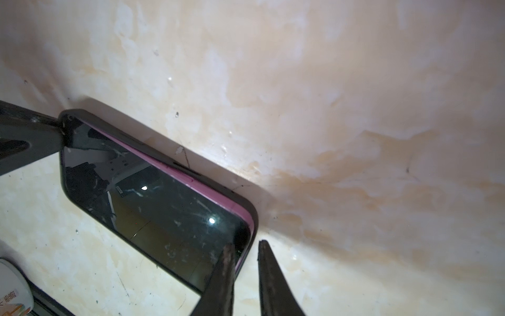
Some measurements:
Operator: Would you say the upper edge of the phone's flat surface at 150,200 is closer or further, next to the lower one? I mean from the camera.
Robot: Closer
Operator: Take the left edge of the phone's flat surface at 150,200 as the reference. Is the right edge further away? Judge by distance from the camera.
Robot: Nope
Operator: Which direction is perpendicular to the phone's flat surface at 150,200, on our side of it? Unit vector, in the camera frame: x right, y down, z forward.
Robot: x=-0.27, y=0.27, z=-0.92
